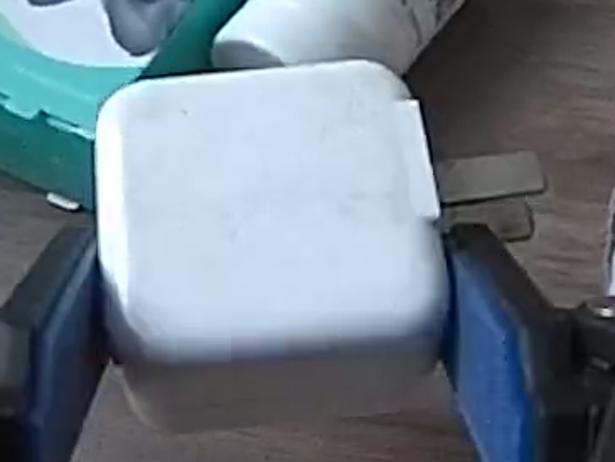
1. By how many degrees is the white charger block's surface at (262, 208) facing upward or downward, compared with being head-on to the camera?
32° upward
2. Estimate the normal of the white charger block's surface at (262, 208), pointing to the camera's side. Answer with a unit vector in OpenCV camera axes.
x=0.02, y=-0.52, z=-0.85
